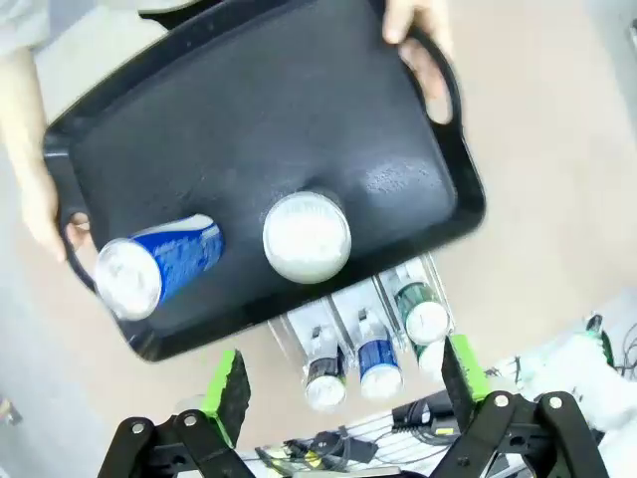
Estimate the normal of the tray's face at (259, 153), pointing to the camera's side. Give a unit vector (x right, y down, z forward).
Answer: [-0.04, 0.24, -0.97]
